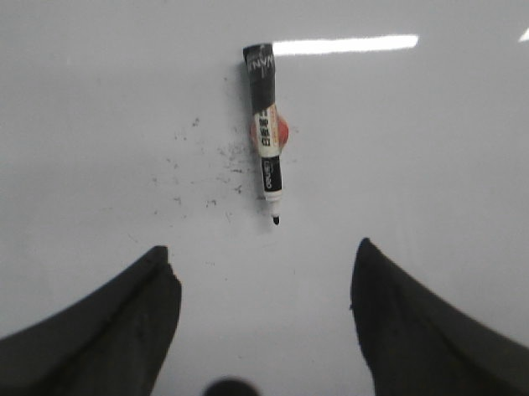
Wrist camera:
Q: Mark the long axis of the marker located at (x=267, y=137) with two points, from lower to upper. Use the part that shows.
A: (x=276, y=224) and (x=257, y=44)
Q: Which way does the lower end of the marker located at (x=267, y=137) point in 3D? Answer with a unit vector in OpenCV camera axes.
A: [0.10, 0.93, 0.36]
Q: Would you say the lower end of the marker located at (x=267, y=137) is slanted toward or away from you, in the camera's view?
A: away from me
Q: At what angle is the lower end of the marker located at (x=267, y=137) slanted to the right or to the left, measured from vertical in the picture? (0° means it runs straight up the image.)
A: to the right by 6°
